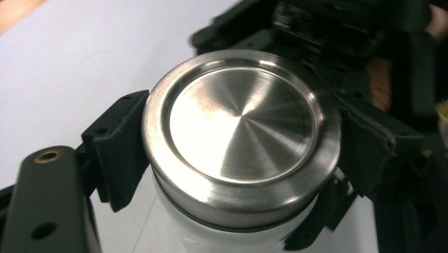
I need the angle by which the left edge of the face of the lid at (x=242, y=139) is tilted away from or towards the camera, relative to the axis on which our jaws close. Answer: 1° away
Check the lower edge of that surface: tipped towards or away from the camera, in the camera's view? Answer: towards
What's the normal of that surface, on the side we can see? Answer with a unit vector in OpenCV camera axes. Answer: [-0.01, -0.52, -0.85]
